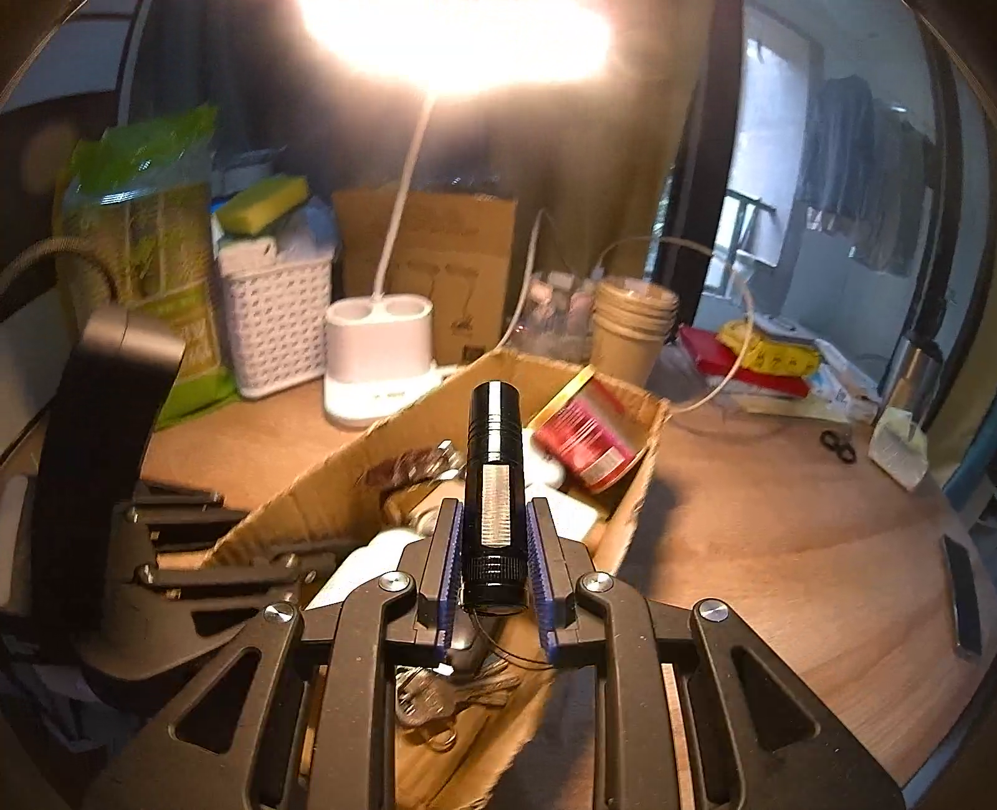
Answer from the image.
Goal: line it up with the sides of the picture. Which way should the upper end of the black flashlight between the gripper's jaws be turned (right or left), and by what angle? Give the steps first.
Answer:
Ends: upper column 495, row 381; lower column 496, row 615
Result: 0 degrees.
